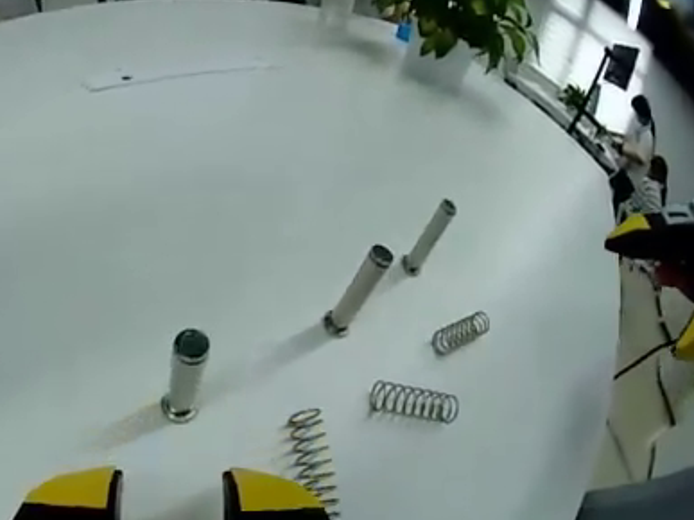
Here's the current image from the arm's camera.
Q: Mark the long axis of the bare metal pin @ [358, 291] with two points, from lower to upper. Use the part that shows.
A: [329, 333] and [386, 248]
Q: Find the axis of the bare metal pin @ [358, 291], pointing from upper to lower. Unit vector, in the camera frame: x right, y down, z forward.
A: (-0.38, 0.65, 0.65)
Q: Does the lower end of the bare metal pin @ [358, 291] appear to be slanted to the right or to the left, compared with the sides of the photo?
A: Left
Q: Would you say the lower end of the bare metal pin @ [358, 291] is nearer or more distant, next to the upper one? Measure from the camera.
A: More distant
